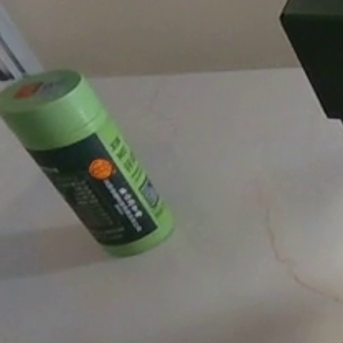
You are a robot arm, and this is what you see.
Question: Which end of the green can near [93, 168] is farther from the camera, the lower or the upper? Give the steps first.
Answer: Ends: upper [26, 76]; lower [149, 248]
Axis, lower to upper (right, down, forward): x=-0.41, y=-0.80, z=-0.45
Result: Lower

